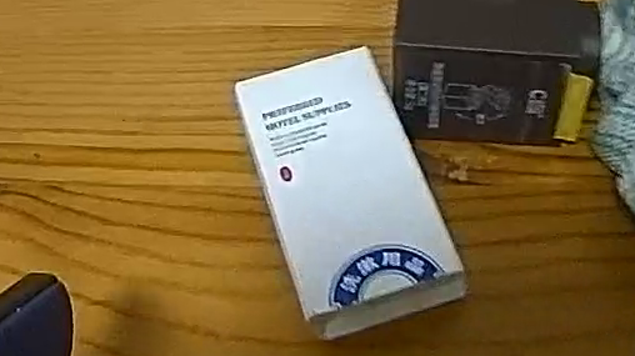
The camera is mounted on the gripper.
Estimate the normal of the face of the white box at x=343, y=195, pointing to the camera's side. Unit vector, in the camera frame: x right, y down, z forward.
[-0.07, -0.53, -0.84]
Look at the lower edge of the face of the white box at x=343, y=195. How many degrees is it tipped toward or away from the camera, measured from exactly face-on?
31° toward the camera
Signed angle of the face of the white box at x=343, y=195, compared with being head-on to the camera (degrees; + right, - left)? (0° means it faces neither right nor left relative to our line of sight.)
-3
